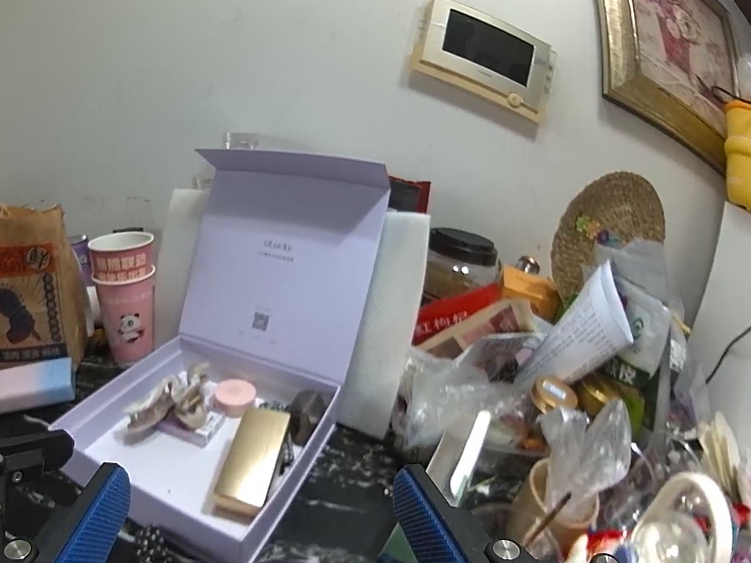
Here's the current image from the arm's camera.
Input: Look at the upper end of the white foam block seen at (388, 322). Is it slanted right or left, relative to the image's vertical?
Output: Right.
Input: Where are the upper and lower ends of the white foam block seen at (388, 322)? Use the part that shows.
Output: (412, 210) and (358, 432)
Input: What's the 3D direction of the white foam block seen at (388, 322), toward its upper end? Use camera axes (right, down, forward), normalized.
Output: [0.23, -0.97, -0.02]
